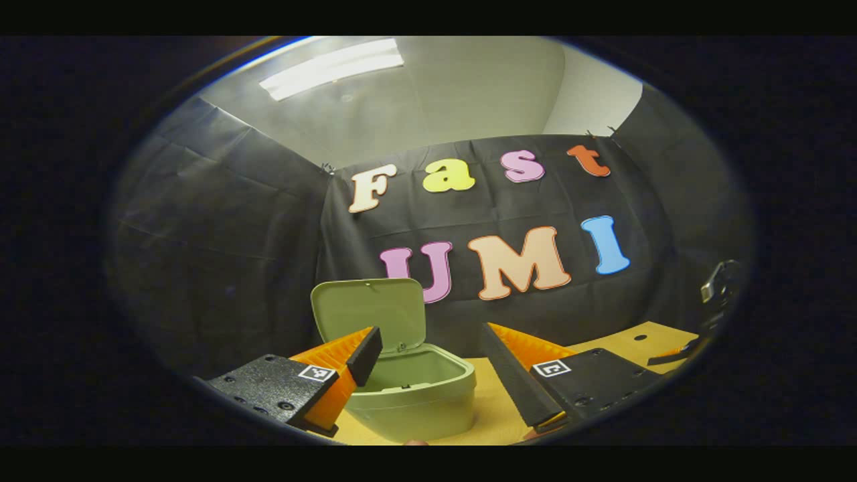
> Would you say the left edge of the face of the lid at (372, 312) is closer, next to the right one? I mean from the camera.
yes
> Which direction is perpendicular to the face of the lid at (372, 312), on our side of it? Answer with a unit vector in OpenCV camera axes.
(0.43, -0.12, -0.90)
